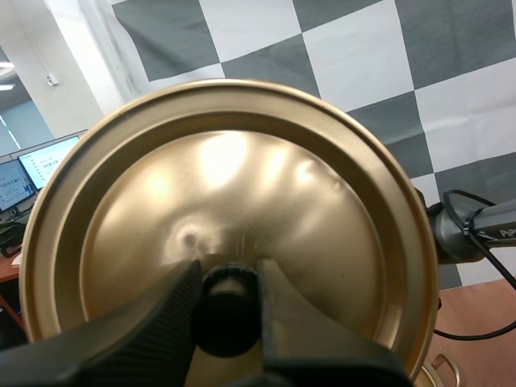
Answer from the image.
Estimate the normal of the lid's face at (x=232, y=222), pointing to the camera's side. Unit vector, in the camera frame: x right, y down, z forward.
x=-0.02, y=-0.02, z=-1.00
